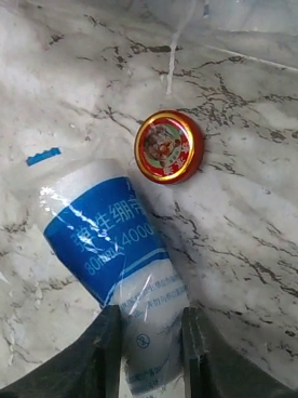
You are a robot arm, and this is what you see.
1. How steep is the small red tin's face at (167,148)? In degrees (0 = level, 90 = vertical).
2°
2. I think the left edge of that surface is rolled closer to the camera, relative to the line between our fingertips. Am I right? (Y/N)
N
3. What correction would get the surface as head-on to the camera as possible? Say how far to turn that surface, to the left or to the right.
turn it 27° right
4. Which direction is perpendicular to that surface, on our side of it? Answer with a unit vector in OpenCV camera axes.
[-0.48, -0.02, -0.87]
